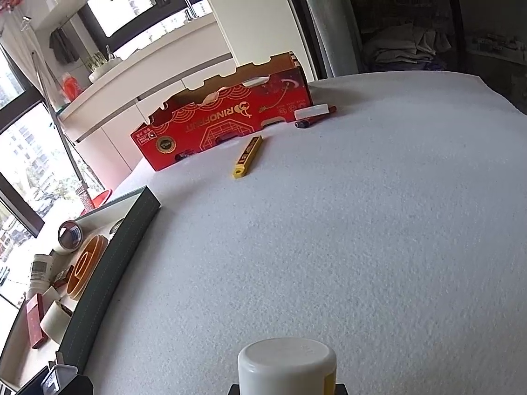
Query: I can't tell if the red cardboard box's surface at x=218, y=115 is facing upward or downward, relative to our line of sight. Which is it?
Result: Downward.
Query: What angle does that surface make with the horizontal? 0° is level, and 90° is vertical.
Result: 88°.
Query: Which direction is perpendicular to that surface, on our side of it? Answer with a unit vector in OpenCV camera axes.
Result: (-0.01, 0.59, -0.80)
